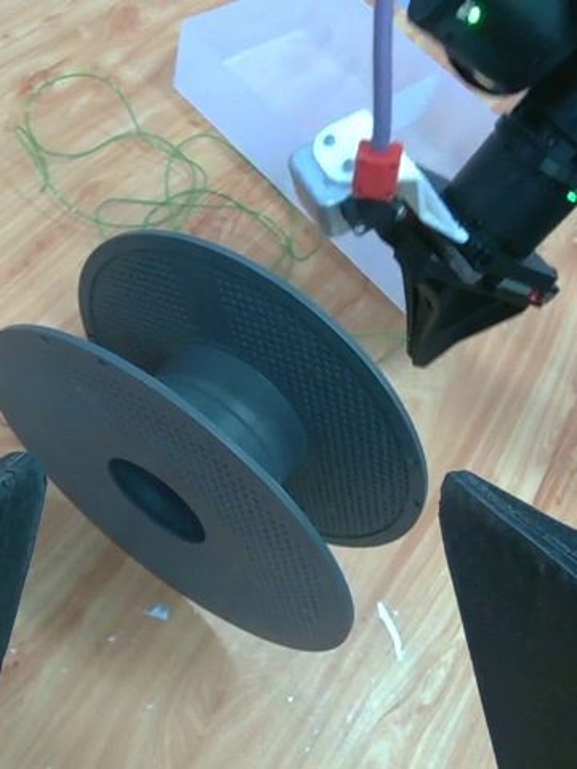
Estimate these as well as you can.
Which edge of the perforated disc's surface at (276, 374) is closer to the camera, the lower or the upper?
Upper
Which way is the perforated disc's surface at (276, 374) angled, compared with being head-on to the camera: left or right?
Left
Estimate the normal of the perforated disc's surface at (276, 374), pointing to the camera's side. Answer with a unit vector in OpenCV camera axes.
(-0.54, 0.65, -0.54)
